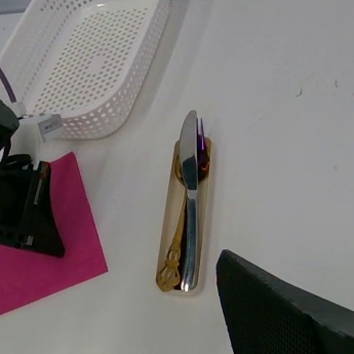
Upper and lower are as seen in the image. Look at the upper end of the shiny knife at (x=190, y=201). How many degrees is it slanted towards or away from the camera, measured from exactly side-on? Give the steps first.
Ends: upper (x=187, y=111); lower (x=193, y=292)
Axis, lower to upper (right, down, forward): x=-0.03, y=-0.91, z=0.42
Result: 22° away.
